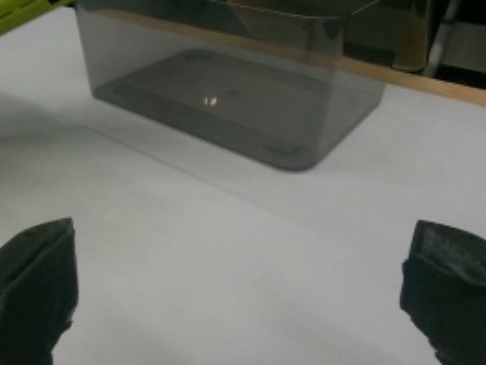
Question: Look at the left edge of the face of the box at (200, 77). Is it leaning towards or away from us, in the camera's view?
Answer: Away from us.

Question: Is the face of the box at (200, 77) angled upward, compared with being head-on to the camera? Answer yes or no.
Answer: No.

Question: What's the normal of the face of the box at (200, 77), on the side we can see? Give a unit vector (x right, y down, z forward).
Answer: [-0.55, 0.46, -0.69]

